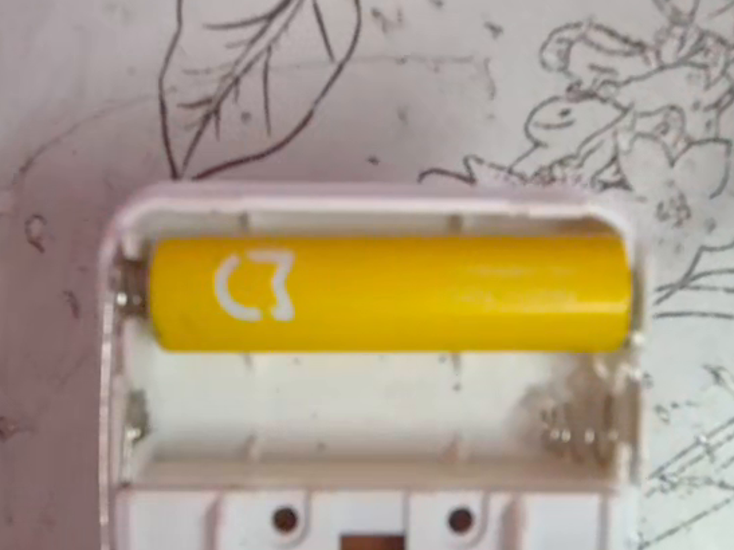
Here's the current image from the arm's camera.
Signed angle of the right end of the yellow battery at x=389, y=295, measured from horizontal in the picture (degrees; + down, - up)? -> -1
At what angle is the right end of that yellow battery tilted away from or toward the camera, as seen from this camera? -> away by 3 deg
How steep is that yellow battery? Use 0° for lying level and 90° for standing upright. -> 2 deg
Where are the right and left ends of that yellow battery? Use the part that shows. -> x=632, y=291 and x=147, y=299
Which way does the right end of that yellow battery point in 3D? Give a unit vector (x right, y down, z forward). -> x=1.00, y=-0.02, z=0.03
